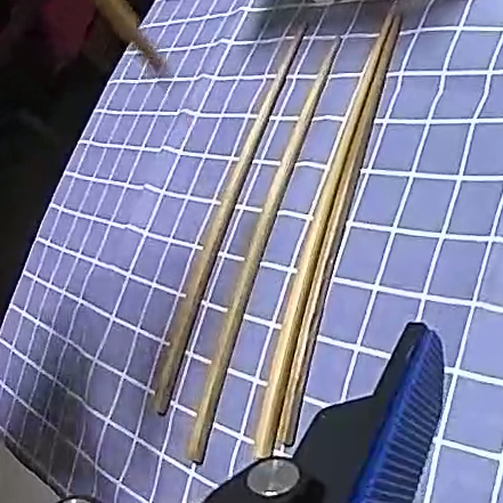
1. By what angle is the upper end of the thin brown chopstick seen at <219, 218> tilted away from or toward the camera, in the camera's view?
away by 13°
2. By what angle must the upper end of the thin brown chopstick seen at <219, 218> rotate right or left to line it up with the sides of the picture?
turn it left by 21°
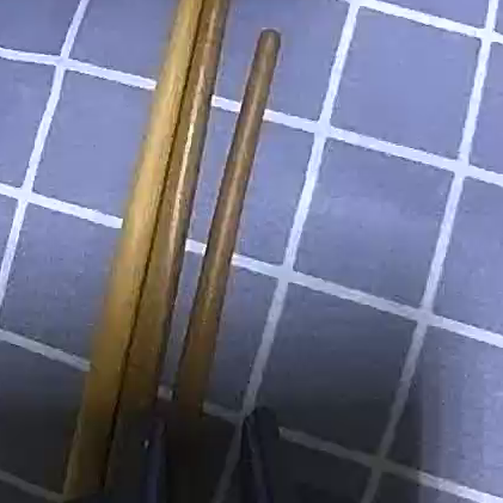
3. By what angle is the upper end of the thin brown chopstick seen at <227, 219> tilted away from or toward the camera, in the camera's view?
away by 5°
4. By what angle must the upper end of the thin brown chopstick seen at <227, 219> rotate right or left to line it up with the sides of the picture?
turn it left by 13°
